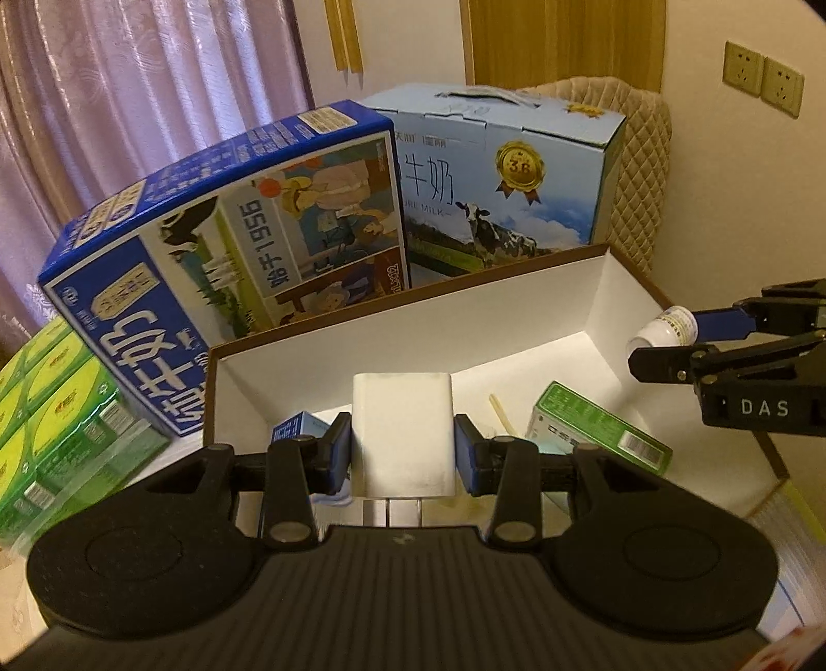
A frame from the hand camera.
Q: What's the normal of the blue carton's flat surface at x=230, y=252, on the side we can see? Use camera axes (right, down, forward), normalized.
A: x=0.46, y=0.65, z=-0.61
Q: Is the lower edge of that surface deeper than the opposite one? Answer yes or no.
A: yes
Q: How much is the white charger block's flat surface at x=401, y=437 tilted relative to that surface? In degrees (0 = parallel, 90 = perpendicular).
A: 76°
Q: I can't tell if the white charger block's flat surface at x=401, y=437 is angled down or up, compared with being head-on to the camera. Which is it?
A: up
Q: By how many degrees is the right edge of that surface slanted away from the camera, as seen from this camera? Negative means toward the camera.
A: -2
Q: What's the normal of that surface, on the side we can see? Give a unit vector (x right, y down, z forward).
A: x=-0.01, y=-0.45, z=-0.89
